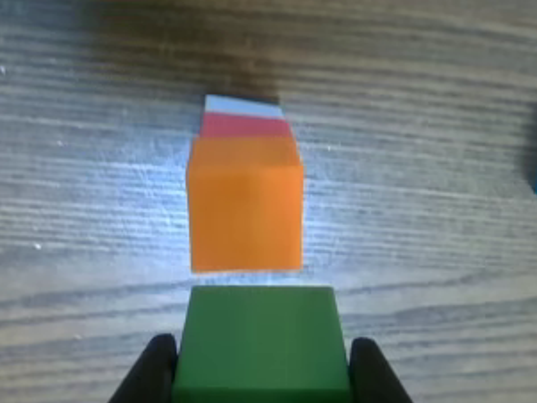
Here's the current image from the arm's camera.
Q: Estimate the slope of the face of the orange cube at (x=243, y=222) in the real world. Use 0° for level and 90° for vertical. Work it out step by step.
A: Normal (right, down, forward): (0.03, 0.29, -0.96)
Up: (0.07, 0.36, -0.93)
Result: 5 degrees
